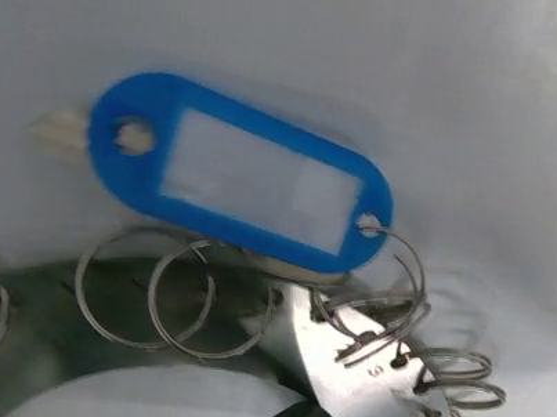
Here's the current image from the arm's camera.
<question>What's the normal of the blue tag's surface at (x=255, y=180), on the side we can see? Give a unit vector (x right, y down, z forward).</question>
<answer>x=0.04, y=0.36, z=-0.93</answer>
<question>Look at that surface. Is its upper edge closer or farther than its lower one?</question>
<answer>closer</answer>
